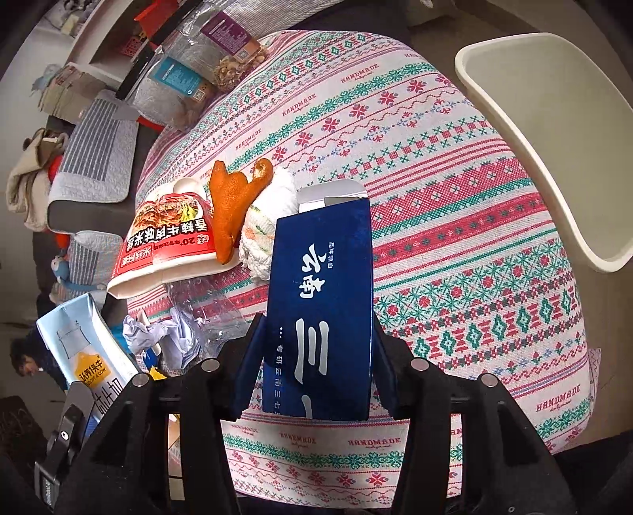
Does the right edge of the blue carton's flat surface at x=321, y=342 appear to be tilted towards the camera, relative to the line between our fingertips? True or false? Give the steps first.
Normal (right, down, forward): [-0.41, -0.37, -0.83]
Line between the fingertips: [1.00, 0.00, 0.00]
Result: true
